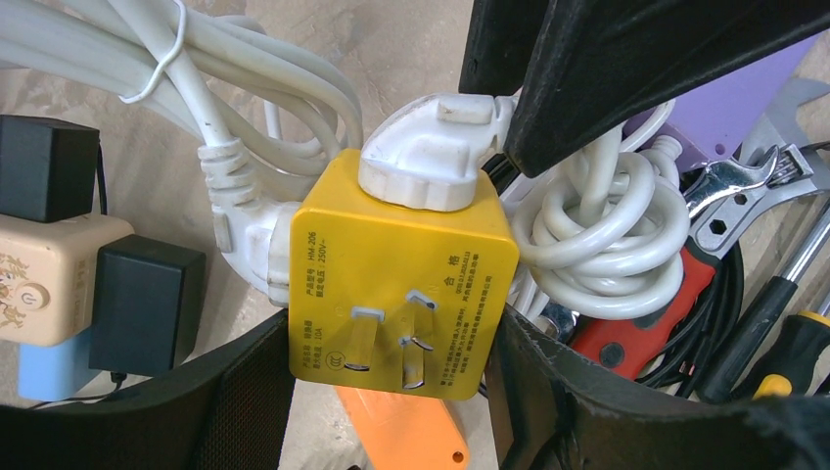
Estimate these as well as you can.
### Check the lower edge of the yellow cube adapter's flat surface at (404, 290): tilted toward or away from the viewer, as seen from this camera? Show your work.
Normal (right, down, forward): (-0.03, 0.45, -0.89)
Result: Away.

